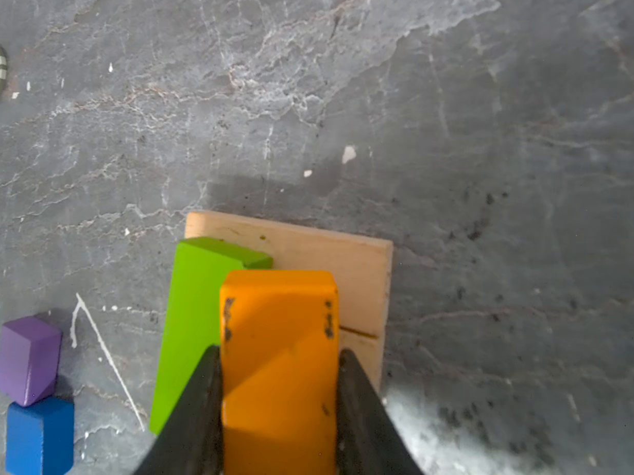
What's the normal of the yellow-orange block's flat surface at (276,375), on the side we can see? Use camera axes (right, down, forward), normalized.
[0.12, 0.17, -0.98]
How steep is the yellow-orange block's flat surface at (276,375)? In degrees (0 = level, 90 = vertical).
28°
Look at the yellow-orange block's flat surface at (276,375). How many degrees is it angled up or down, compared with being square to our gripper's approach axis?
28° up
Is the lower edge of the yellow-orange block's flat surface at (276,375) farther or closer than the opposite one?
farther
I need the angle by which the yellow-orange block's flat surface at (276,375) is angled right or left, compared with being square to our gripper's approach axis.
1° right
